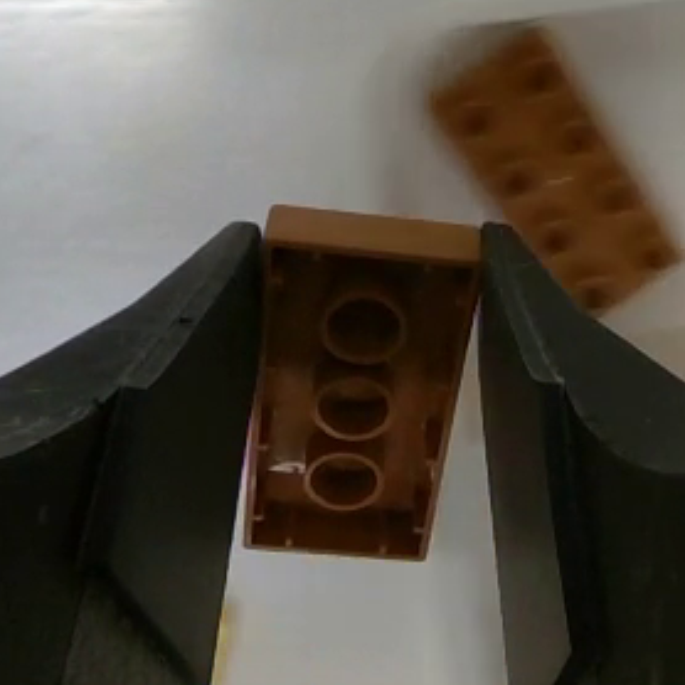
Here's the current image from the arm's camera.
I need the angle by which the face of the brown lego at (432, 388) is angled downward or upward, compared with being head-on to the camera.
Down by 36°.
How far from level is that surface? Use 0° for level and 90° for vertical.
11°.
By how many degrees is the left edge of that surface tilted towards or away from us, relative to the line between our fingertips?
Towards by 1°.
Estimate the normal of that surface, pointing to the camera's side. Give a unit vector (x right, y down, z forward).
[-0.05, 0.55, -0.83]
